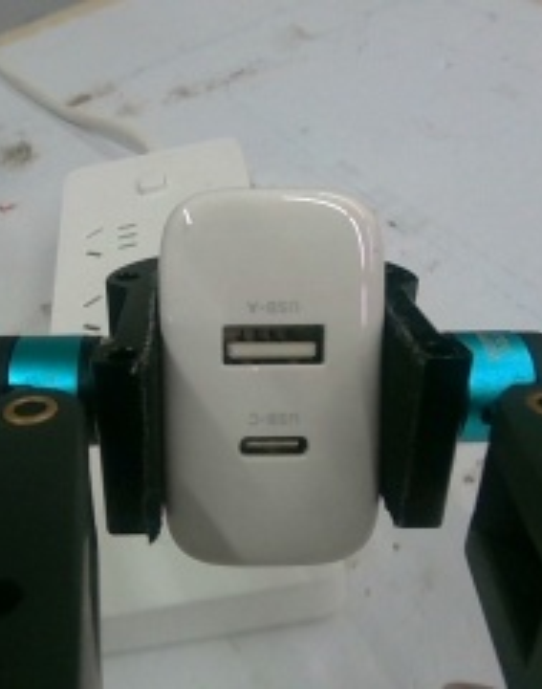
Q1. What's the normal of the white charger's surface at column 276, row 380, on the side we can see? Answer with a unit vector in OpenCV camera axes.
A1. (0.04, 0.12, -0.99)

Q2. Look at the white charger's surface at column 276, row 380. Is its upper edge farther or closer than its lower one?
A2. closer

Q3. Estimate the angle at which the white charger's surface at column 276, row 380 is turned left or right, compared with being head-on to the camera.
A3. 3 degrees right

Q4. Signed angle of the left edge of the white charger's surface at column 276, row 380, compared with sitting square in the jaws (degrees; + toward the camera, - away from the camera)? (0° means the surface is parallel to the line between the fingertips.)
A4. -4

